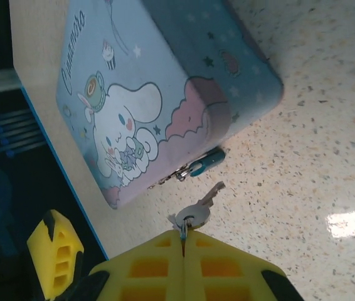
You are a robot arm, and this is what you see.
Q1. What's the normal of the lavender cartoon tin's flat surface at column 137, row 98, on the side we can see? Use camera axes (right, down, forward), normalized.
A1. x=-0.73, y=0.34, z=-0.60

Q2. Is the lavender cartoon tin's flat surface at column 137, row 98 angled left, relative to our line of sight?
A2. Yes

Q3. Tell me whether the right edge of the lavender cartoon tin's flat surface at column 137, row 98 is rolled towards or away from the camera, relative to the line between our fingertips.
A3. Towards

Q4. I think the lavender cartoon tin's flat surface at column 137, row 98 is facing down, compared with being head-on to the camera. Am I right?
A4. Yes

